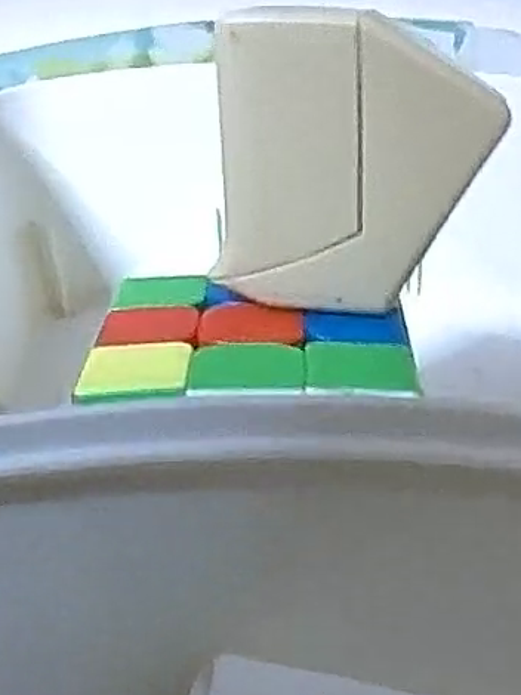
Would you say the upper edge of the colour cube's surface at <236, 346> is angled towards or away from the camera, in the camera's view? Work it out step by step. Normal (right, down, forward): (-0.03, -0.90, -0.44)
Result: away
